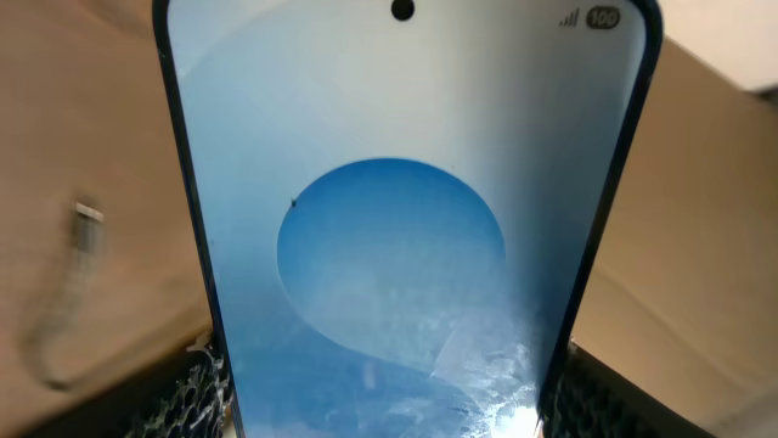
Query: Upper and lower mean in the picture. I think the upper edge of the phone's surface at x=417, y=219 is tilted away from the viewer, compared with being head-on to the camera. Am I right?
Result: no
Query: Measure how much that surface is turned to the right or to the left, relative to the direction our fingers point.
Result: to the left by 1 degree
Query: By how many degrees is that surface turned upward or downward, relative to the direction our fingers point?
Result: upward by 3 degrees
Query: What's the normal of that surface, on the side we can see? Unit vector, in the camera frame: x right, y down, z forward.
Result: x=-0.03, y=0.40, z=-0.92
